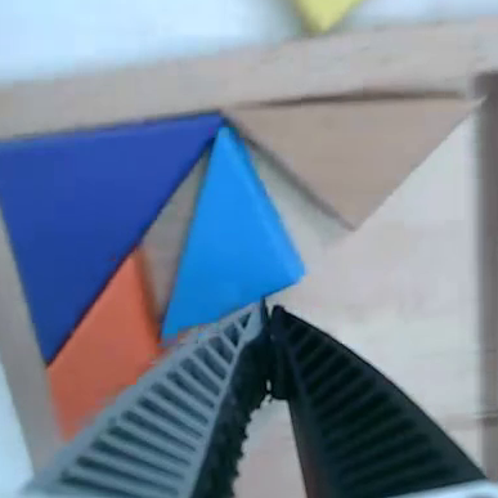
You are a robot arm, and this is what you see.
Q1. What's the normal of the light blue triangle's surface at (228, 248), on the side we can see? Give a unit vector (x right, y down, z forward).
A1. (-0.12, 0.40, -0.91)

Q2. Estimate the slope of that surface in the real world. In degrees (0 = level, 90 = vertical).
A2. 1°.

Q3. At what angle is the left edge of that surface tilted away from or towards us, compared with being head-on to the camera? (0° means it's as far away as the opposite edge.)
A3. Away by 9°.

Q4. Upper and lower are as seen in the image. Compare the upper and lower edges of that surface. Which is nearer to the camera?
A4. Upper.

